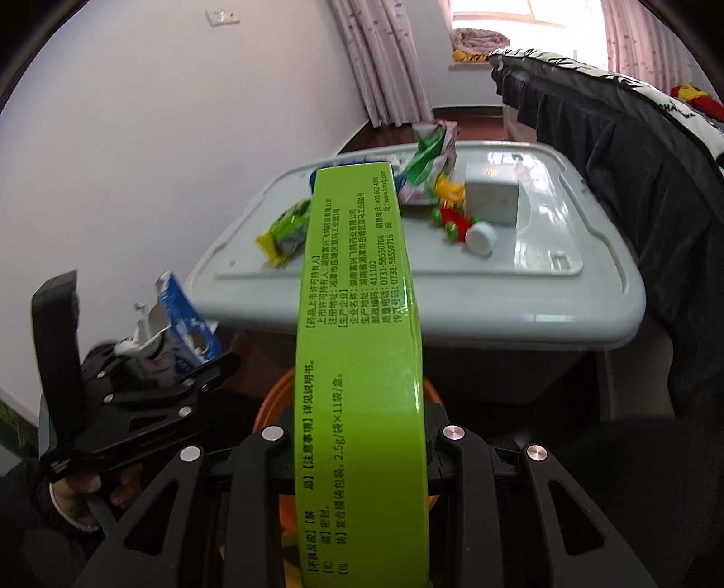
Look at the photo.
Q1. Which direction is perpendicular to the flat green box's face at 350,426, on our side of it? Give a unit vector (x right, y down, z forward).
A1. [-0.09, -0.47, -0.88]

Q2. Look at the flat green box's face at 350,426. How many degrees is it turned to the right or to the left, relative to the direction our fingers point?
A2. To the left by 6 degrees.

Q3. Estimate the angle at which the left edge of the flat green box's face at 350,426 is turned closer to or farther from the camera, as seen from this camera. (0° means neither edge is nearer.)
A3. Farther from the camera by 8 degrees.

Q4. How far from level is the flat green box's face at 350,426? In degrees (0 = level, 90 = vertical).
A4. 18 degrees.

